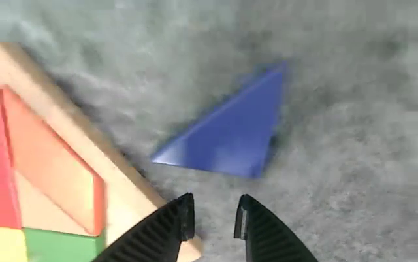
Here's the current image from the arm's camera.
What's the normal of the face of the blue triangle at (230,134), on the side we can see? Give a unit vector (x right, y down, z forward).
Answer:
x=-0.04, y=0.38, z=-0.92
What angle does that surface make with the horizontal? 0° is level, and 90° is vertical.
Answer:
1°
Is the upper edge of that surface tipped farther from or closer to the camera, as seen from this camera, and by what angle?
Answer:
closer to the camera by 23°
